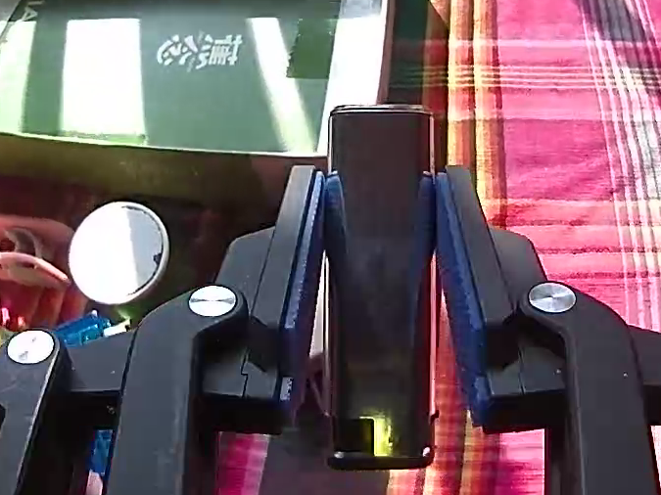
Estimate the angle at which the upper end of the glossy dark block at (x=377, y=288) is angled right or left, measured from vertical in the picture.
left by 2°
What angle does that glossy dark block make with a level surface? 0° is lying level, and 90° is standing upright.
19°
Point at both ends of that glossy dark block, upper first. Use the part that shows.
(x=370, y=105) and (x=384, y=469)
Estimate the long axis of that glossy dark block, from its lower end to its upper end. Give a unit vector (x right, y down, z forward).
x=-0.02, y=-1.00, z=0.08
